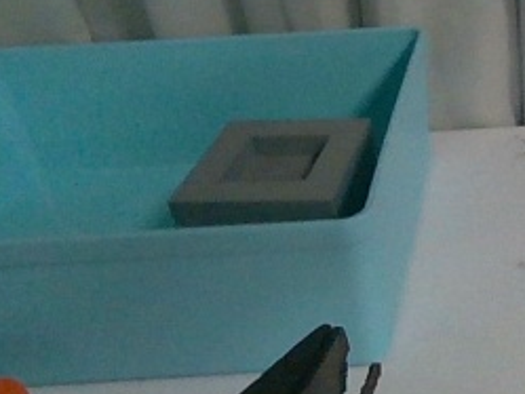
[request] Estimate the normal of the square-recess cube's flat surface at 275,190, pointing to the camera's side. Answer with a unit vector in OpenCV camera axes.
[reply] [-0.23, -0.81, -0.54]
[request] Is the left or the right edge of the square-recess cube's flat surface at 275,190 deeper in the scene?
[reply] left
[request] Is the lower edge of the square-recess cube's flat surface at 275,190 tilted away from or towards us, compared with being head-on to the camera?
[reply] towards
